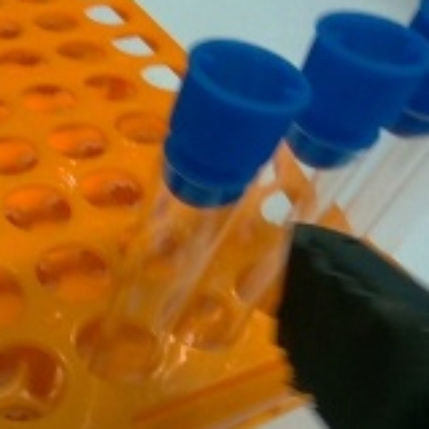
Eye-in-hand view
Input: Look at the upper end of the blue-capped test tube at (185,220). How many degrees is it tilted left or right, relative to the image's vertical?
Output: 24° right
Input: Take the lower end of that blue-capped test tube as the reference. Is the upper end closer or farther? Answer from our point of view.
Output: closer
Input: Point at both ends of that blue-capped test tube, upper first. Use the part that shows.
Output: (260,49) and (114,381)
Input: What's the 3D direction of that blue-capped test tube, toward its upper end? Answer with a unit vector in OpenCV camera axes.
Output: (0.29, -0.60, -0.74)
